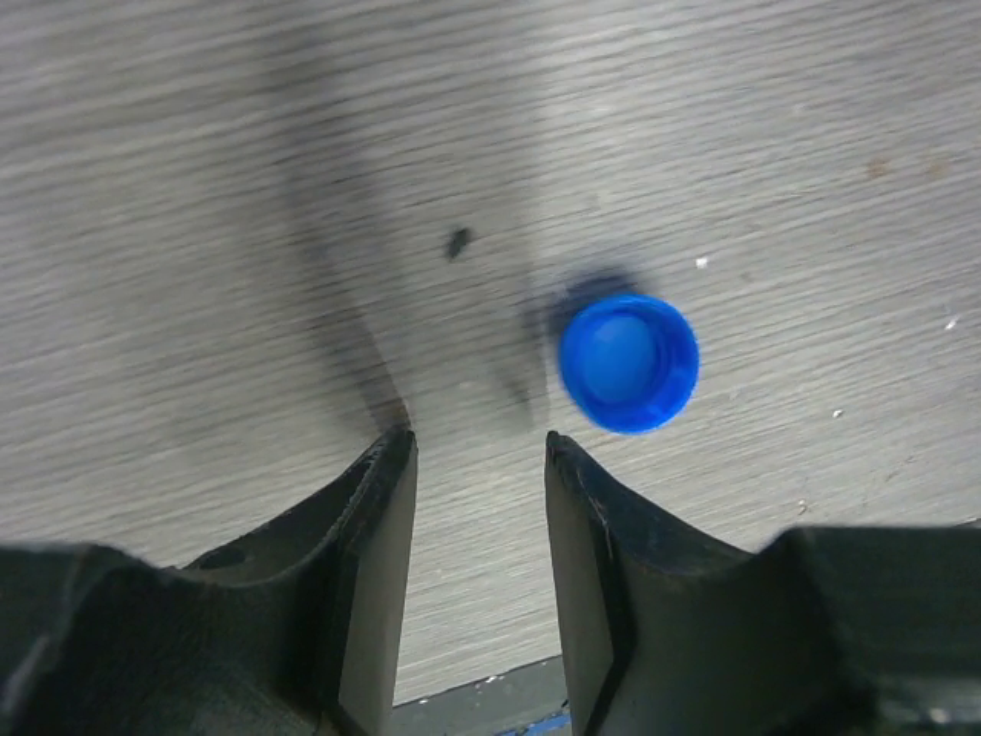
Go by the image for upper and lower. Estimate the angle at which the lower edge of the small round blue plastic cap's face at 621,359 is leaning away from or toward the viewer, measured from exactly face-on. 17° away from the viewer
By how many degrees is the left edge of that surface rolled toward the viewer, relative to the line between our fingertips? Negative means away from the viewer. -2
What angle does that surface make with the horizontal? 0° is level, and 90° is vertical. 25°
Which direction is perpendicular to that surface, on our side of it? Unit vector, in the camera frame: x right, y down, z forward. x=-0.02, y=0.30, z=-0.95
